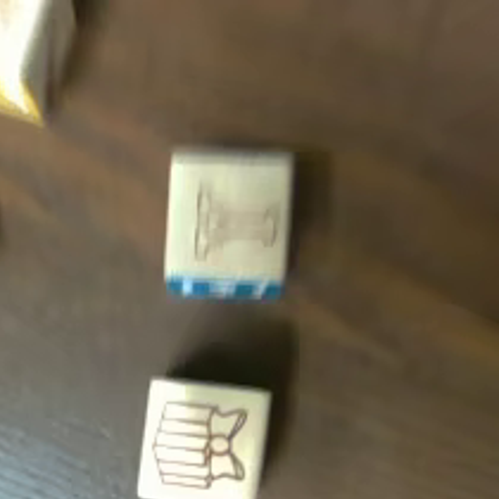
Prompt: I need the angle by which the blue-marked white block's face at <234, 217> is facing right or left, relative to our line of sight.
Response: 0°

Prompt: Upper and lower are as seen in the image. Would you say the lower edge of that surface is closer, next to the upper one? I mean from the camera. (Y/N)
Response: Y

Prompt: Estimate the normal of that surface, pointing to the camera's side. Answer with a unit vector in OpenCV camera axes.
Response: x=0.03, y=-0.22, z=-0.98

